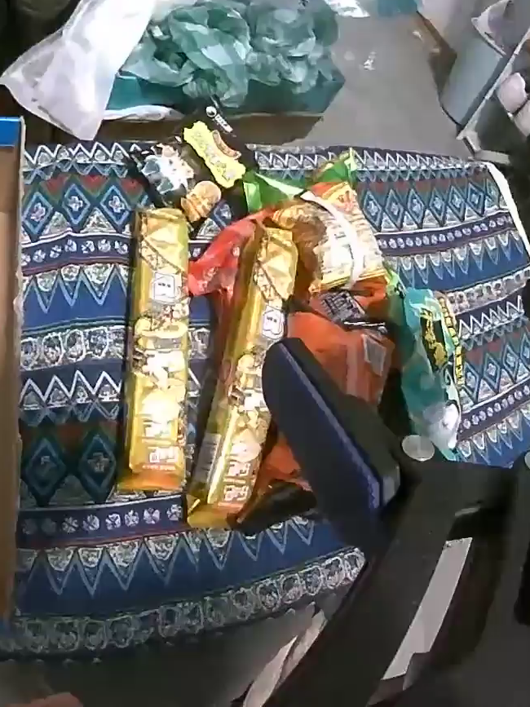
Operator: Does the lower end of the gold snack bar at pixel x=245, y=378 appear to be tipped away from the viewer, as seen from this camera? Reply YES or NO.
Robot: NO
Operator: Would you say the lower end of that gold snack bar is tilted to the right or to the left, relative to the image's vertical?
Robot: Left
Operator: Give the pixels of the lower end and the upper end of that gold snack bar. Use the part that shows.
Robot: x=205, y=529 and x=269, y=223
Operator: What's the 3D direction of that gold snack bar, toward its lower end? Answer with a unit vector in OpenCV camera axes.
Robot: (-0.15, 0.96, -0.24)
